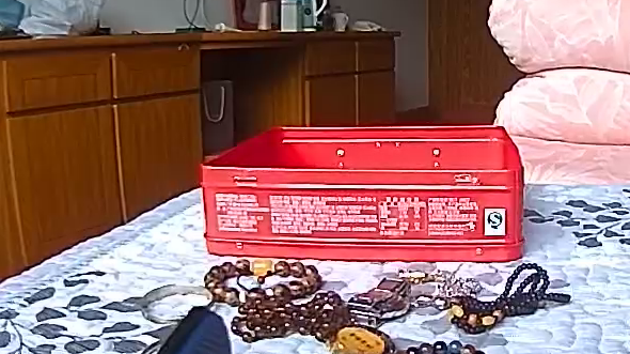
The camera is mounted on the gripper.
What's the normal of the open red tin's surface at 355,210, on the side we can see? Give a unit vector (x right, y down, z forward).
[-0.22, 0.20, -0.95]
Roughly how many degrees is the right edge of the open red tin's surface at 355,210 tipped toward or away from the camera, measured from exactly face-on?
Toward by 9 degrees
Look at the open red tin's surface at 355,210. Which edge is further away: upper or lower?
Lower
